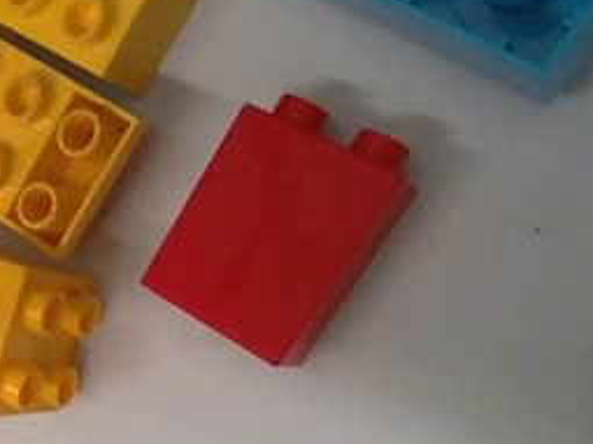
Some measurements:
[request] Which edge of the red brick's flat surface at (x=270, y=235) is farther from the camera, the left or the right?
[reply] Left.
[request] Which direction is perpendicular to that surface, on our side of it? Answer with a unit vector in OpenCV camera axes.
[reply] x=-0.25, y=-0.14, z=-0.96
